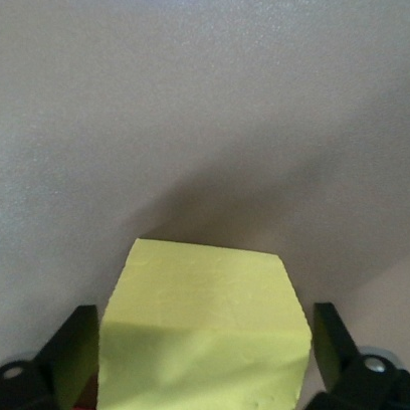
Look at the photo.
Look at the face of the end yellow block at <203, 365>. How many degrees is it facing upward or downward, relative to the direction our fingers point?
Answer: 3 degrees down
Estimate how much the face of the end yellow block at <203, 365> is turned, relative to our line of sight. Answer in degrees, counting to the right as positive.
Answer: 1
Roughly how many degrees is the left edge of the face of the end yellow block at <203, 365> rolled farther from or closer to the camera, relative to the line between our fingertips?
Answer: 4 degrees closer
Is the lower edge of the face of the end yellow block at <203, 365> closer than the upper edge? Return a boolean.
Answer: false
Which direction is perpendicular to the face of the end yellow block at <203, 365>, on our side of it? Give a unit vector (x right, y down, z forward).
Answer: [0.01, 0.24, -0.97]
